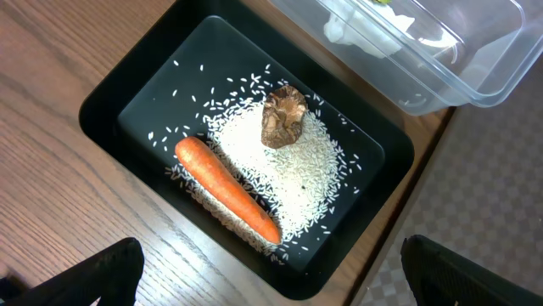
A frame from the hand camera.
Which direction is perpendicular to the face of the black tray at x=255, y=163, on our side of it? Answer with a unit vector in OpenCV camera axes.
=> [0.04, -0.09, -1.00]
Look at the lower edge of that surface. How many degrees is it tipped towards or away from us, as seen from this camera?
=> Towards by 3 degrees
